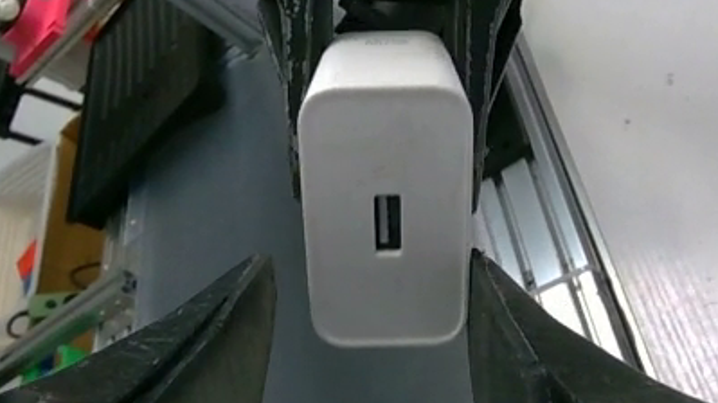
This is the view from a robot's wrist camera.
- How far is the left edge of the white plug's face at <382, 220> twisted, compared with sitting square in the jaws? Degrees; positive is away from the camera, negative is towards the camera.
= -3
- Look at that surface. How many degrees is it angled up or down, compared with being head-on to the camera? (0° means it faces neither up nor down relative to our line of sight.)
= 27° down
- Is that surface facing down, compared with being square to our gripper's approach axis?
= no
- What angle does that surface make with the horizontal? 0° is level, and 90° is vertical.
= 65°
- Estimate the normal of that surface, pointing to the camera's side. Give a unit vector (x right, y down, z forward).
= (-0.01, 0.43, -0.90)
